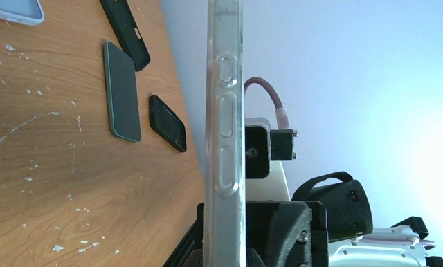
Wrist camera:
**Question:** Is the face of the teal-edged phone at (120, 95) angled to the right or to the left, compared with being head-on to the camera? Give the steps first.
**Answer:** Normal (right, down, forward): x=0.96, y=-0.20, z=-0.22
Result: to the right

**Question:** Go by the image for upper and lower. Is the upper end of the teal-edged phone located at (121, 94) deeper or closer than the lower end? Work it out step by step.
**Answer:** Ends: upper (117, 41); lower (125, 143)
Axis, lower to upper (right, down, forward): x=-0.14, y=-0.96, z=0.25
Result: deeper

